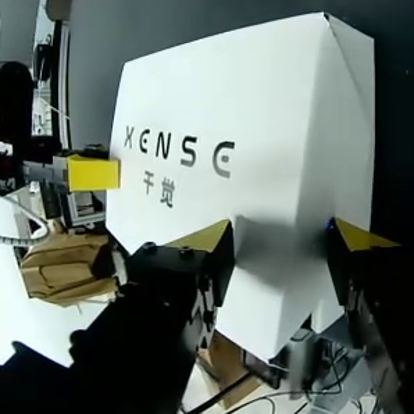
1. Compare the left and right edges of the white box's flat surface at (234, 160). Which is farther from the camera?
the left edge
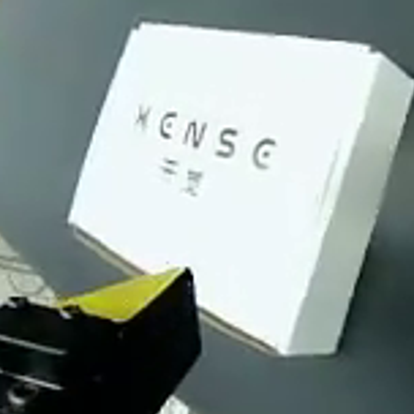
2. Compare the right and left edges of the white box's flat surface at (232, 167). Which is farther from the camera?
the left edge
